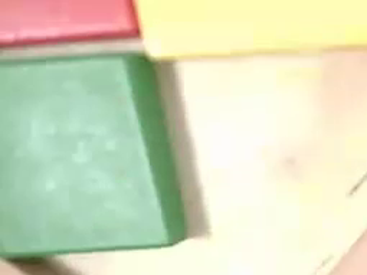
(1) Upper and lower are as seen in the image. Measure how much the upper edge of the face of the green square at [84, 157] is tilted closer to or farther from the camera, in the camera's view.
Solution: Closer by 7 degrees.
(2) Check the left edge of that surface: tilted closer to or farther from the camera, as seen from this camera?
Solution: Farther.
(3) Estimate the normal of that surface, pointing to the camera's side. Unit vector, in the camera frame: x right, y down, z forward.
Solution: [-0.36, 0.07, -0.93]
